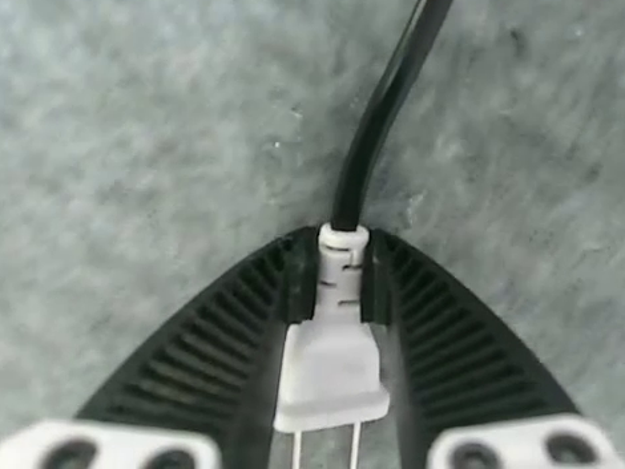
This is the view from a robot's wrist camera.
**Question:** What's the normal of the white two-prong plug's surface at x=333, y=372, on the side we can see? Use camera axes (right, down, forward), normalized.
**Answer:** x=0.12, y=0.31, z=-0.94

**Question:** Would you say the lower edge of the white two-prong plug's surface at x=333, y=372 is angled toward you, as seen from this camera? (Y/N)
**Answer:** N

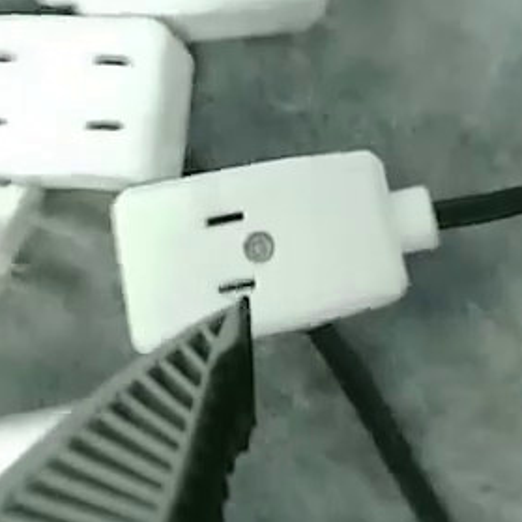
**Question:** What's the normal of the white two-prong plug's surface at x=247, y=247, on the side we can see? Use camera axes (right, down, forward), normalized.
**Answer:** x=-0.02, y=-0.12, z=-0.99

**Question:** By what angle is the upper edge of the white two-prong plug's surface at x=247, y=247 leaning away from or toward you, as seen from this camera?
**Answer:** Away by 8 degrees

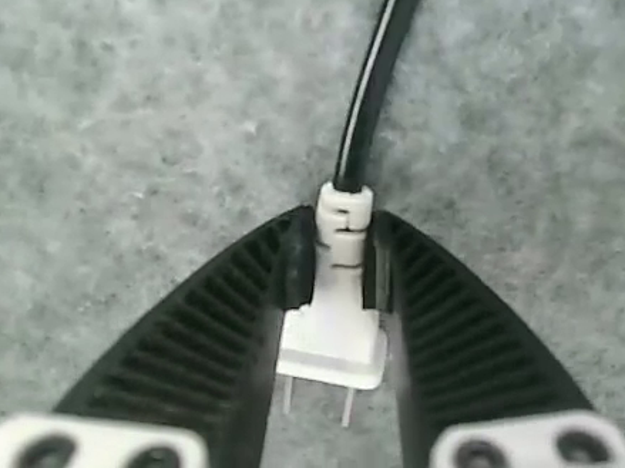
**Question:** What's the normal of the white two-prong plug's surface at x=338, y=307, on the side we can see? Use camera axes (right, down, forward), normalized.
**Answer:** x=-0.15, y=0.55, z=-0.82

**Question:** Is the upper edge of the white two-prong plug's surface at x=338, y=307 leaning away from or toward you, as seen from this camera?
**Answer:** Toward

